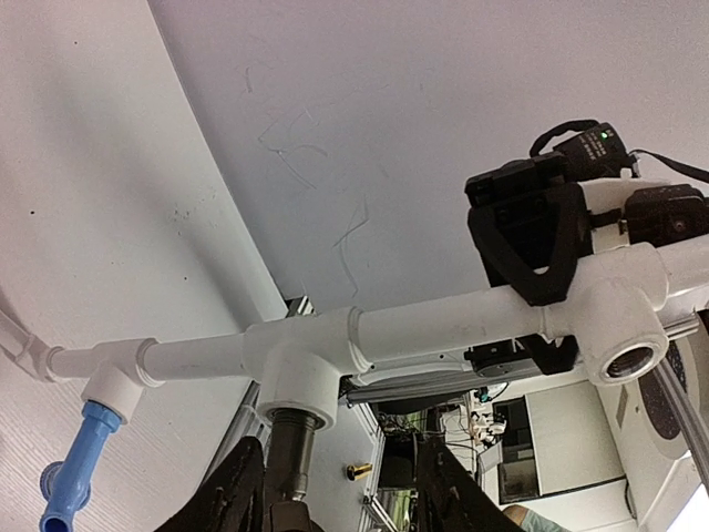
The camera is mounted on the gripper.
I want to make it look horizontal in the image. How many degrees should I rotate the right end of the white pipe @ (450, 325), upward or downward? Turn it down by 11 degrees.
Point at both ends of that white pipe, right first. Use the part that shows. (541, 305) and (359, 342)
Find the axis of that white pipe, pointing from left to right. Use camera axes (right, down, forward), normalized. x=0.93, y=-0.22, z=-0.30
